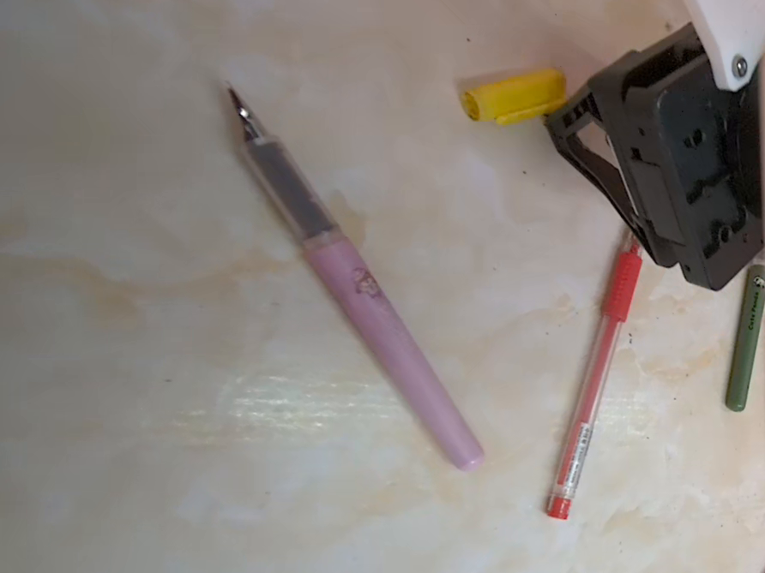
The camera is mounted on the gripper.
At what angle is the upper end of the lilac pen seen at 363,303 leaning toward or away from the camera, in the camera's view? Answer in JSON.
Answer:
{"direction": "none", "degrees": 0}
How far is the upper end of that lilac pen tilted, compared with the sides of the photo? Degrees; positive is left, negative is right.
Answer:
34
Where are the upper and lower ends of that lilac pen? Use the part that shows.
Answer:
219,88 and 474,468
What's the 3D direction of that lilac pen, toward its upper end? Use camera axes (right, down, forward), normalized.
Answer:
x=-0.47, y=-0.88, z=0.00
